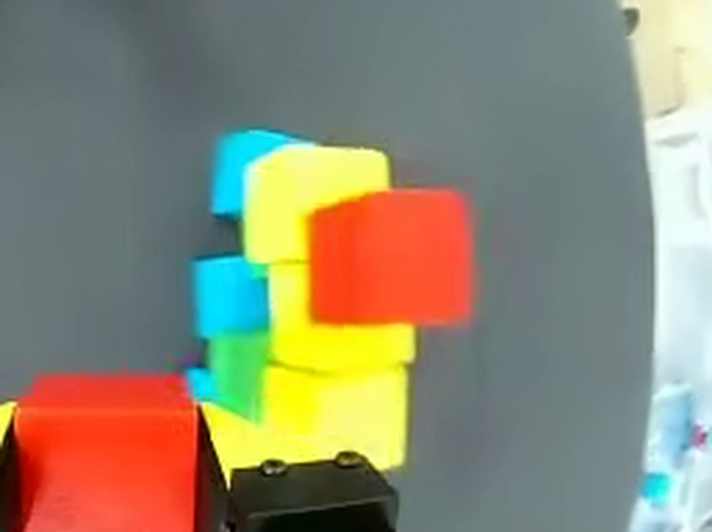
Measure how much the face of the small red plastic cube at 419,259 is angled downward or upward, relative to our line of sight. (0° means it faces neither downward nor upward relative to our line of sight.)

5° up.

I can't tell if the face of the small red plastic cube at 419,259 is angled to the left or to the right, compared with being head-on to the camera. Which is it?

Right.

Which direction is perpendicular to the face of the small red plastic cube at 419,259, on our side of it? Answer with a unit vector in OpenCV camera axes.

[0.51, -0.06, -0.86]

